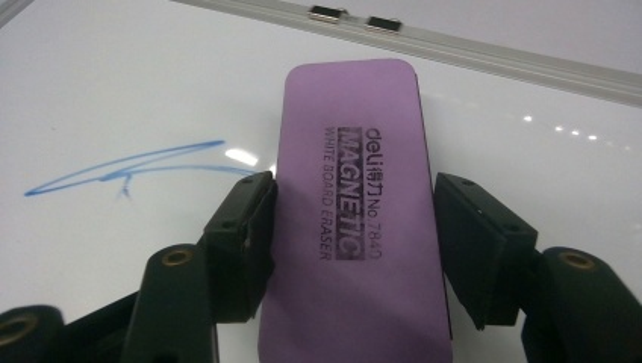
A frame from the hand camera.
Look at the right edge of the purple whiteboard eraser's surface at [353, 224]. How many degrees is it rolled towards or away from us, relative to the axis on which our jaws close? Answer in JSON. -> {"direction": "towards", "degrees": 8}
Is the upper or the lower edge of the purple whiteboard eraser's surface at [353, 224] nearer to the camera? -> Lower
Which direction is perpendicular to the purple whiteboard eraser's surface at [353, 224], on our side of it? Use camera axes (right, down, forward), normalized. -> (-0.13, -0.41, -0.90)
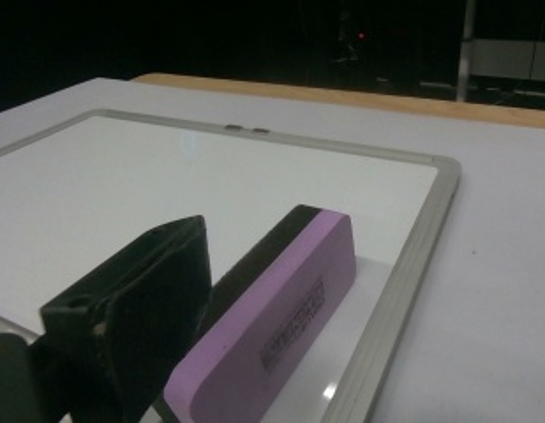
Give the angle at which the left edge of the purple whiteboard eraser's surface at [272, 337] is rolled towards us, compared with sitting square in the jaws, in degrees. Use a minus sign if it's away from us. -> 61
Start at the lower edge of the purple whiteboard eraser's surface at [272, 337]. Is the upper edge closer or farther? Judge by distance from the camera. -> Closer
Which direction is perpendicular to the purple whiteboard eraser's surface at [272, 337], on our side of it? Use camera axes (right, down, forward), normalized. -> (0.76, 0.18, -0.62)
